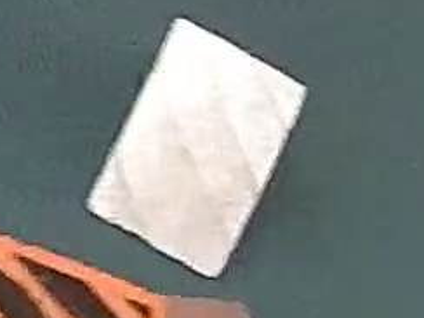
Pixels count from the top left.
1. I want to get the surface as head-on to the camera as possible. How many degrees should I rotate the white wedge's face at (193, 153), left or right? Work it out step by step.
Normal (right, down, forward): [0.19, -0.03, -0.98]
Result: turn it left by 10°
